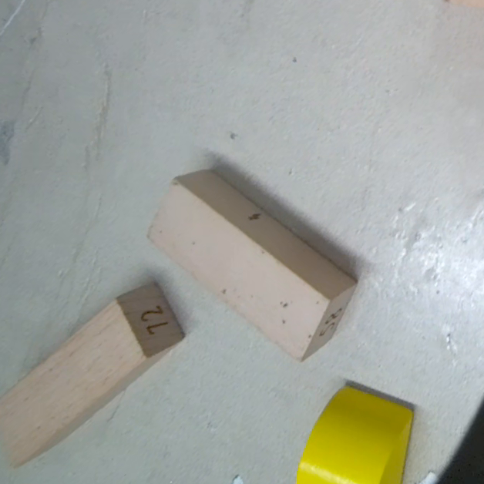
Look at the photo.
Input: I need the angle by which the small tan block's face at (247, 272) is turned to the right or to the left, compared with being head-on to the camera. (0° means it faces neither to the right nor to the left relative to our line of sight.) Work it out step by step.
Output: Normal (right, down, forward): (-0.70, 0.24, -0.67)
Result: 46° left.
